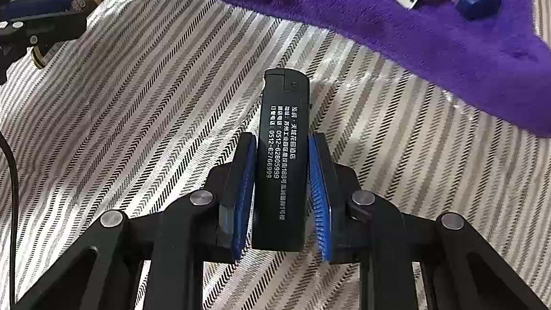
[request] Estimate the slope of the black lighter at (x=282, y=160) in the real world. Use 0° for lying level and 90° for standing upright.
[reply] 1 degree.
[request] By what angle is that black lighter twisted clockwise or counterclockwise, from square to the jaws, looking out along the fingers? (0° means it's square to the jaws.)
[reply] Clockwise by 2 degrees.
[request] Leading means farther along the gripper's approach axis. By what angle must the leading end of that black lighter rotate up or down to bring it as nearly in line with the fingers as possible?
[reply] Turn it down by 46 degrees.
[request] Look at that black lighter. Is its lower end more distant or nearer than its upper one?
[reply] Nearer.
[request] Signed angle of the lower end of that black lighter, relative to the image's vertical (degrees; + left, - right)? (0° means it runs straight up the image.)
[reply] 2
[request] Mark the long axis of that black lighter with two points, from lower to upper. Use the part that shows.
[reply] (x=280, y=251) and (x=285, y=68)
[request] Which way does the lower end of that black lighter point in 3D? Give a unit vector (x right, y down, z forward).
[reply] x=-0.03, y=0.98, z=-0.20
